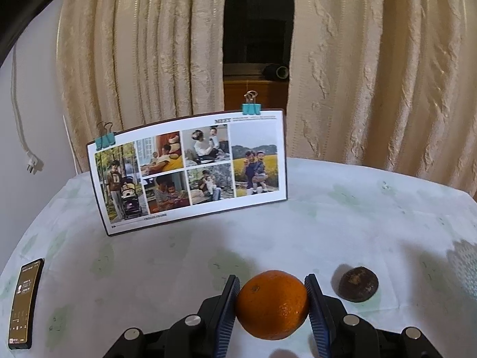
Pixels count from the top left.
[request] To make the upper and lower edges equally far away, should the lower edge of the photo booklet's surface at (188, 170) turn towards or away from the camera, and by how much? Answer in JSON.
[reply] {"turn": "towards", "degrees": 8}
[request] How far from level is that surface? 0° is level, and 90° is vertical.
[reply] 72 degrees
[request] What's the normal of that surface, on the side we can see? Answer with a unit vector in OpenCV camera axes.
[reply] [0.20, 0.18, -0.96]
